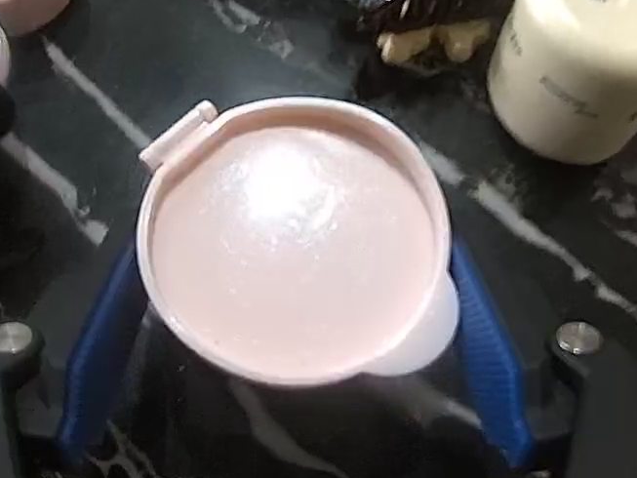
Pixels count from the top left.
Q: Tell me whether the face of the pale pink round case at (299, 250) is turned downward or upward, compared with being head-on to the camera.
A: Upward.
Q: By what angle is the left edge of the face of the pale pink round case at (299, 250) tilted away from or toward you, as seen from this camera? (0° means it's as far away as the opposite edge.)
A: 2° toward me.
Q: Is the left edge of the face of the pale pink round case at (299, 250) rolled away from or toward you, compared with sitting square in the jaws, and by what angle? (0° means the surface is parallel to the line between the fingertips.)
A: 1° toward me.
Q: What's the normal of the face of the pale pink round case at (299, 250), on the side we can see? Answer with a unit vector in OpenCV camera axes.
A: (0.05, -0.35, -0.93)
